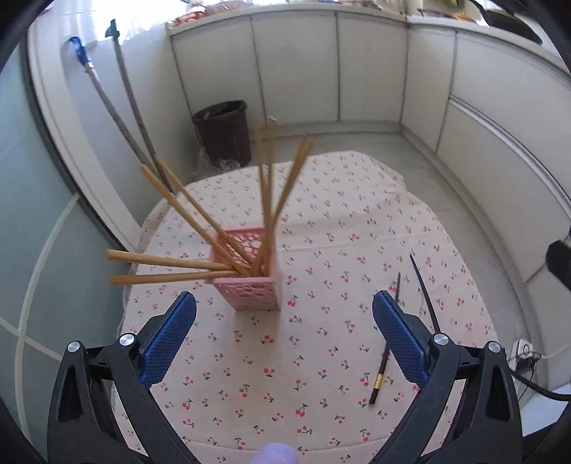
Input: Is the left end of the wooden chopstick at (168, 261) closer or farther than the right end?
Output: Closer
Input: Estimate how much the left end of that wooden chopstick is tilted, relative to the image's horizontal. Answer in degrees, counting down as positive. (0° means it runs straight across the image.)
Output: -6
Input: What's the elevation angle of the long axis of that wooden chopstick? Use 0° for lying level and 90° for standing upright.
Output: 56°
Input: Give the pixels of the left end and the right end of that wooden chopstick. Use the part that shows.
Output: (106, 254) and (232, 267)
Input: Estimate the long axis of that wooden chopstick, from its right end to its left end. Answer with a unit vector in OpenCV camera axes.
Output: (-0.41, -0.17, -0.90)
